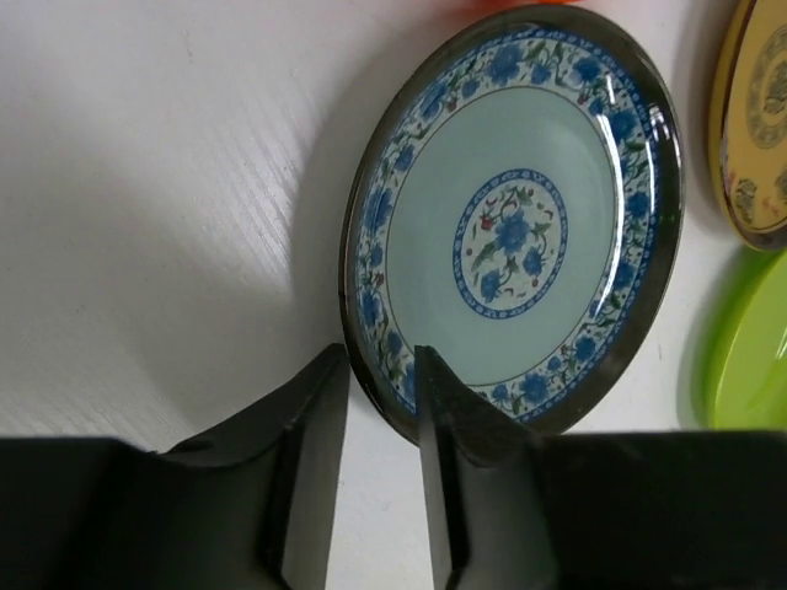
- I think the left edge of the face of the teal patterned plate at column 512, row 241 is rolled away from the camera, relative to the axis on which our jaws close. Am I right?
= nope
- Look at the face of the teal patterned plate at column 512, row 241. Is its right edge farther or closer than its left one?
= farther
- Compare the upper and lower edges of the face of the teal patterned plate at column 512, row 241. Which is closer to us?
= the upper edge
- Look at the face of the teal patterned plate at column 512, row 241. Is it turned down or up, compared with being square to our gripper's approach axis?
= up
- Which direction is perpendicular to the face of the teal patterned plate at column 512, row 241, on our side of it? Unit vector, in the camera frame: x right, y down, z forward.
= x=0.47, y=0.25, z=-0.85
